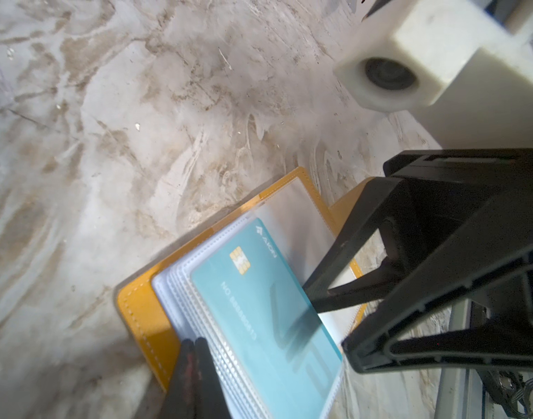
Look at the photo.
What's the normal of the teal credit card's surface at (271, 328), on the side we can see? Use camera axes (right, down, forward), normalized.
(0.70, -0.36, -0.62)
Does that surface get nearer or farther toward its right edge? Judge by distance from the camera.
farther
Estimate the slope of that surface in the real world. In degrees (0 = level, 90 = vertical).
1°
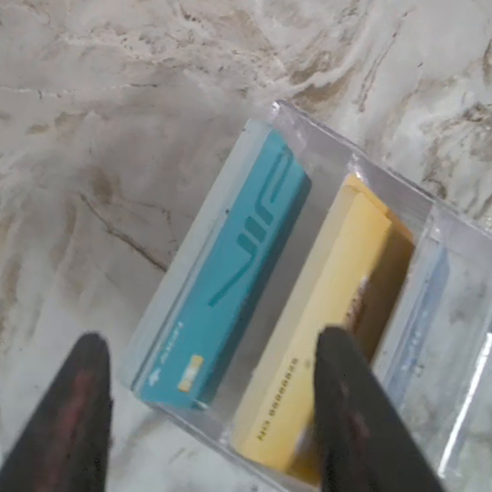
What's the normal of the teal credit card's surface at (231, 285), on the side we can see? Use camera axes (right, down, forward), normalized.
(0.67, 0.33, -0.67)
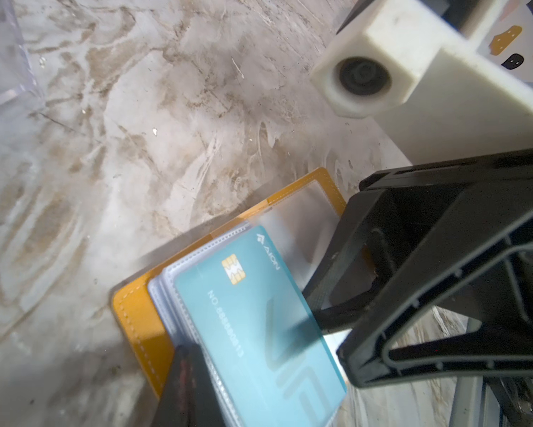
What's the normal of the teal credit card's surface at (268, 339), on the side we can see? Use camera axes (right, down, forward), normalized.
(0.64, -0.30, -0.71)
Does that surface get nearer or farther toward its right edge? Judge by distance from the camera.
farther
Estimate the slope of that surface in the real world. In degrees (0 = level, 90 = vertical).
7°
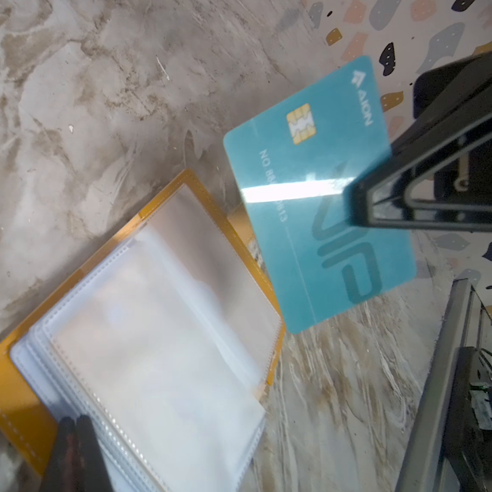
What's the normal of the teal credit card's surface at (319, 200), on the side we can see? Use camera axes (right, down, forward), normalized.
(0.47, 0.17, -0.87)
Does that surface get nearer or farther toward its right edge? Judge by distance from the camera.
farther
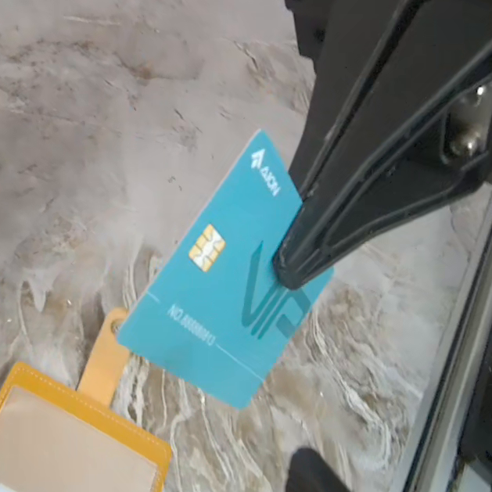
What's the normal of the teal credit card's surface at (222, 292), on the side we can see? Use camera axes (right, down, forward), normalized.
(0.75, 0.45, -0.48)
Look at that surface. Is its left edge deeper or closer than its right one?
closer
